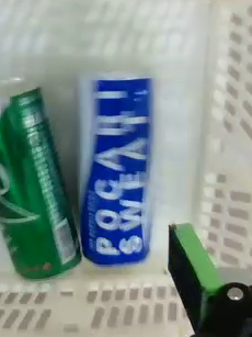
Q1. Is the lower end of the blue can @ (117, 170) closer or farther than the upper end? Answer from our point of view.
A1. farther

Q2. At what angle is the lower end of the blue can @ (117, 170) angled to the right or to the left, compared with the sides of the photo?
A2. left by 1°

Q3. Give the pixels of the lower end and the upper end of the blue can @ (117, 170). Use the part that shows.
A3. (114, 265) and (117, 76)

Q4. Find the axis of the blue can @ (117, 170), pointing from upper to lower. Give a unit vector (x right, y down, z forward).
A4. [-0.02, 0.96, 0.27]

